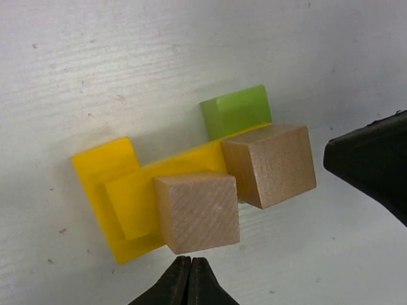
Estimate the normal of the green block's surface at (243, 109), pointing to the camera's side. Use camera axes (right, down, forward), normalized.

x=0.26, y=-0.03, z=-0.96

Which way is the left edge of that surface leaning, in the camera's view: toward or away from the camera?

toward the camera

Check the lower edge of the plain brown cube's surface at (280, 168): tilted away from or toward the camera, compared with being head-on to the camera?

away from the camera

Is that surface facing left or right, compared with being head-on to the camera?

right

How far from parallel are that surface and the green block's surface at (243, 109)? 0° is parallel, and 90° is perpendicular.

7 degrees

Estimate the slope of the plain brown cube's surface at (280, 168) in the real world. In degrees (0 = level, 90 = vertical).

3 degrees

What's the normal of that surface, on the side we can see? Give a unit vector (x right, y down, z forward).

x=0.31, y=0.08, z=-0.95

